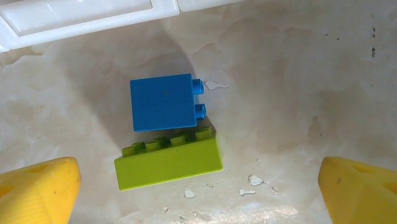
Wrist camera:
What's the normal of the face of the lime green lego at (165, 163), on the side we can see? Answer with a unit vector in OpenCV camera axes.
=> x=-0.10, y=0.06, z=-0.99
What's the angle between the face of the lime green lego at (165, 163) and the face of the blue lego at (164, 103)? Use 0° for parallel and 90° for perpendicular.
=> 1°
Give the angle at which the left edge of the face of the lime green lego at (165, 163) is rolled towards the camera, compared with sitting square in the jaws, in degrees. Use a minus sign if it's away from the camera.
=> -6
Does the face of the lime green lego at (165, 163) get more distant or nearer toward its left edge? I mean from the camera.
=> more distant
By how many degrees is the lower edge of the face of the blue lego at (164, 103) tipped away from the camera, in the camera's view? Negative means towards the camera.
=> 1
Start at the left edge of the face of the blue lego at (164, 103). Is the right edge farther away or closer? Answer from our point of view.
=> closer
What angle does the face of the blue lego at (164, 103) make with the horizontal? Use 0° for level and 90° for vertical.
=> 1°
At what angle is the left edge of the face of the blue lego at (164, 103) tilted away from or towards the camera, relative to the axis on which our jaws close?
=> 5° away from the camera
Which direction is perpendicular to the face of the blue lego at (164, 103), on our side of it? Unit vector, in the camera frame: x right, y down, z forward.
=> x=-0.08, y=0.06, z=-0.99
